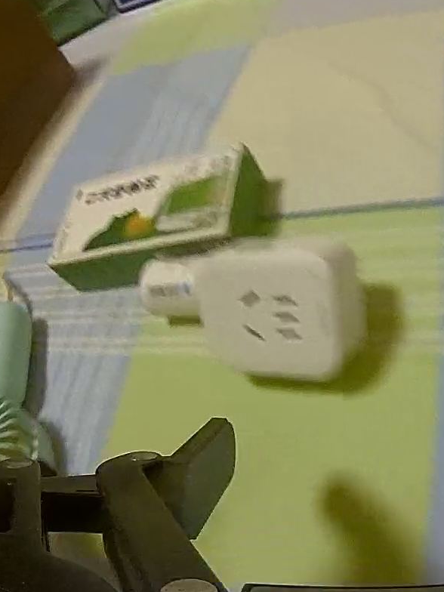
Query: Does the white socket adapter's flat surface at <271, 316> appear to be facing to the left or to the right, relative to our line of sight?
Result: Left.
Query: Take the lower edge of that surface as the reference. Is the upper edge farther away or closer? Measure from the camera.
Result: Closer.
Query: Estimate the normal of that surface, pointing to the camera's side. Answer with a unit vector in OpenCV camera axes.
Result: [-0.52, 0.22, -0.82]
